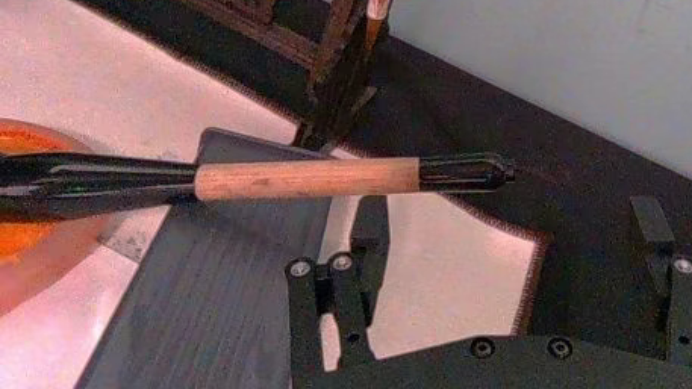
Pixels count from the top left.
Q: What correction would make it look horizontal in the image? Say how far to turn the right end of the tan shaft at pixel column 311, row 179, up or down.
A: Turn it 2° down
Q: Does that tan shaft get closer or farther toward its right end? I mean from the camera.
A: Closer
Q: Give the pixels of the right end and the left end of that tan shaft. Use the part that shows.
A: column 418, row 174 and column 194, row 184
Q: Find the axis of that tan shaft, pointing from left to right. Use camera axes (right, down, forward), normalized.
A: (0.96, -0.01, -0.29)
